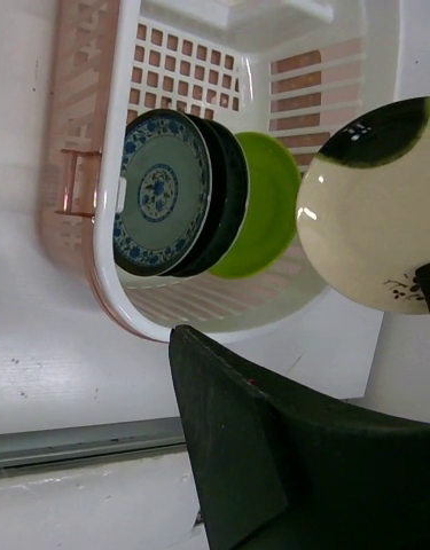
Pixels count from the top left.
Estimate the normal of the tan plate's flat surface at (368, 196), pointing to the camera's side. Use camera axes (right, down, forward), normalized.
[-0.42, 0.18, -0.89]
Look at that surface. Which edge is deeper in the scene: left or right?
Left.
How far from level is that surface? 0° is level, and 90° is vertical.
71°.
